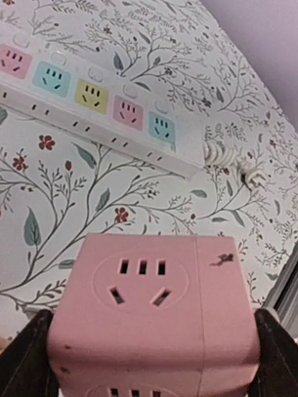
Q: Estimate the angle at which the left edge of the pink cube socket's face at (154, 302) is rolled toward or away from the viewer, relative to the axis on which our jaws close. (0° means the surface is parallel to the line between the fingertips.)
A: 1 degree toward the viewer
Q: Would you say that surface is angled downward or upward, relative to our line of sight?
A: upward
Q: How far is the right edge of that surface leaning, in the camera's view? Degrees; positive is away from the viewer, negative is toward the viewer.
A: 2
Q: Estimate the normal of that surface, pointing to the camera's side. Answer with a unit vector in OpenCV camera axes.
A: [0.02, -0.86, -0.51]
